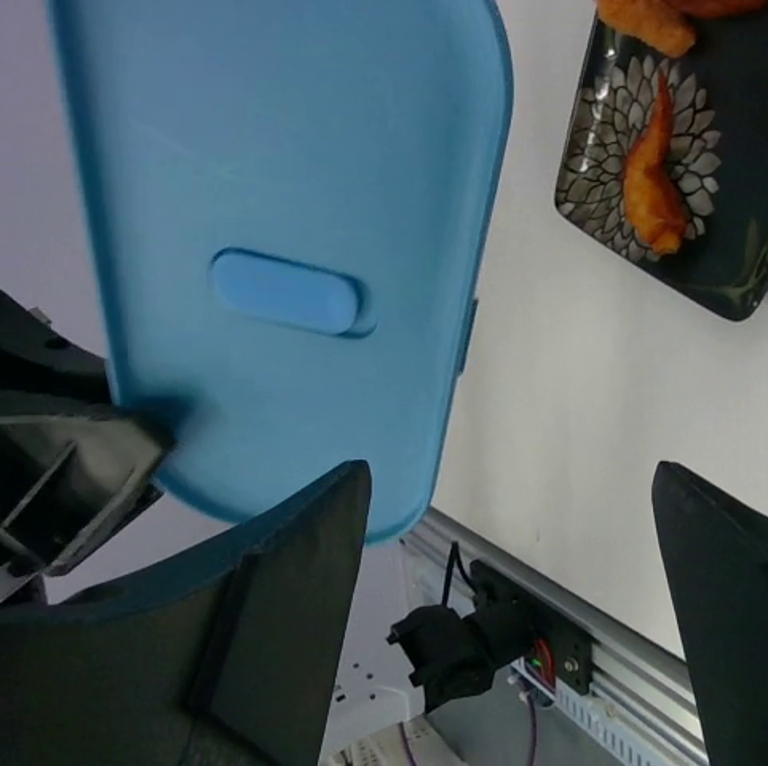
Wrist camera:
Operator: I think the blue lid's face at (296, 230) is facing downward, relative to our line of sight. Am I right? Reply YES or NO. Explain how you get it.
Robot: Normal (right, down, forward): x=-0.27, y=0.53, z=-0.81
Result: YES
